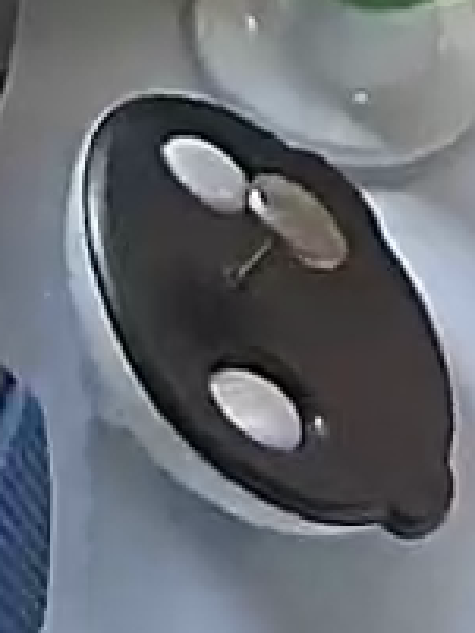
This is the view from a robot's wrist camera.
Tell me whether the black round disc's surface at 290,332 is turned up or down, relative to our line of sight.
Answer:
up
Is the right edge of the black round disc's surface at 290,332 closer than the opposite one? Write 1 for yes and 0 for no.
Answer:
0
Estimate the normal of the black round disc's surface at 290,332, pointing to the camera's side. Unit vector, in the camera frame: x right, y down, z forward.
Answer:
[0.59, -0.52, -0.62]
